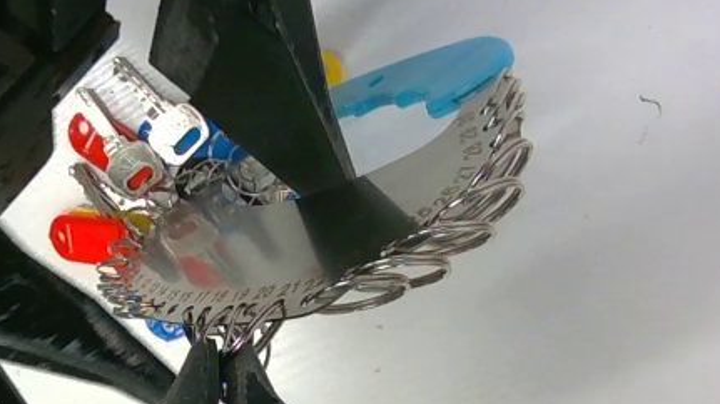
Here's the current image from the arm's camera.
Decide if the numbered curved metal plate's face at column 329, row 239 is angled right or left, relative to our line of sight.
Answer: left
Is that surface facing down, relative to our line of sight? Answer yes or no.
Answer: no
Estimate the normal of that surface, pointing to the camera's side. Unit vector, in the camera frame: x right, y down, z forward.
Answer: (-0.44, -0.79, -0.42)
